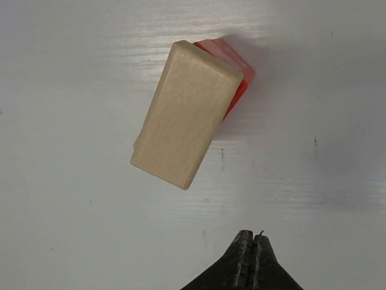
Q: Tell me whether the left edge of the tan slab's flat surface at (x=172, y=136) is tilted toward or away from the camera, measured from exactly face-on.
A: away
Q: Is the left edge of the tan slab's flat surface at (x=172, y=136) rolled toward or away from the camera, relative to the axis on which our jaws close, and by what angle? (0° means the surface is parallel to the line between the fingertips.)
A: 1° away
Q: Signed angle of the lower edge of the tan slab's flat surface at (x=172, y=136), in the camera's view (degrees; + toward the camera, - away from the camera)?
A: -19
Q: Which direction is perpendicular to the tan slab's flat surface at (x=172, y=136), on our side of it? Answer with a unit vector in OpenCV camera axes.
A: [-0.22, 0.33, -0.92]
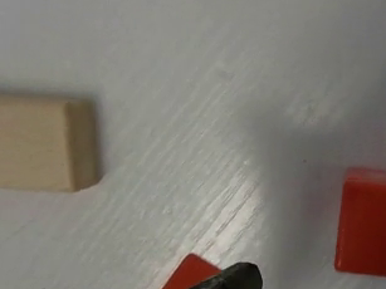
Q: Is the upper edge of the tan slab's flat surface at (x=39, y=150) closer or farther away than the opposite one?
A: closer
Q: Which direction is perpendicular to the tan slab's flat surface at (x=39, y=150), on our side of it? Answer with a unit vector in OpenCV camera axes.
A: [-0.29, 0.15, -0.95]
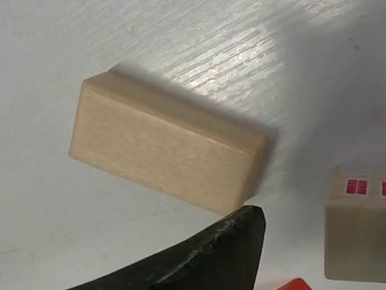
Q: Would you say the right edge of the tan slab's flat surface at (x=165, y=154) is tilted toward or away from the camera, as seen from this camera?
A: toward
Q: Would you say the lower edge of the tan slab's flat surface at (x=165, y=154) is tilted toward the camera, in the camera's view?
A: no
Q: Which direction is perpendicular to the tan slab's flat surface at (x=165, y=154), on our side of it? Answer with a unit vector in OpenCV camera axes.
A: [-0.35, 0.35, -0.87]
